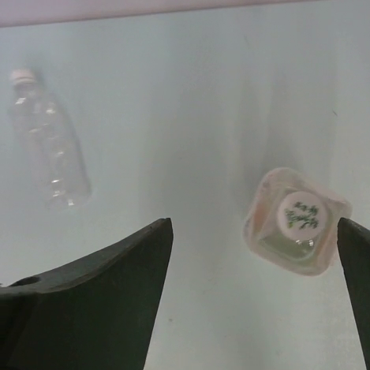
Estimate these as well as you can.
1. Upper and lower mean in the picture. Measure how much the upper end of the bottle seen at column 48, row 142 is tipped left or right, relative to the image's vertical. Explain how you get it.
Ends: upper column 20, row 69; lower column 71, row 207
Result: left by 20°
